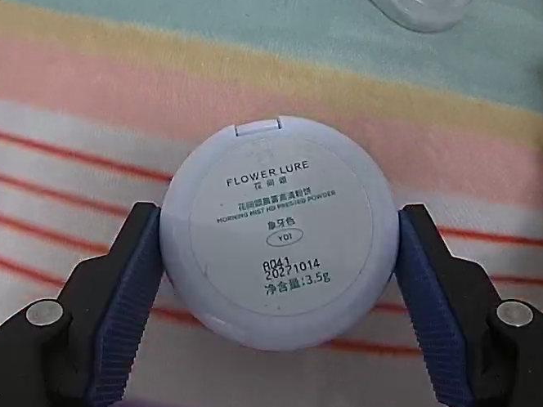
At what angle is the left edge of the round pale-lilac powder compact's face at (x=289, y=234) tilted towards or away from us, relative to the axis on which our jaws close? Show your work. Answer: Normal (right, down, forward): [0.04, -0.22, -0.98]
Line between the fingertips: [1.00, 0.00, 0.01]
Result: towards by 2 deg
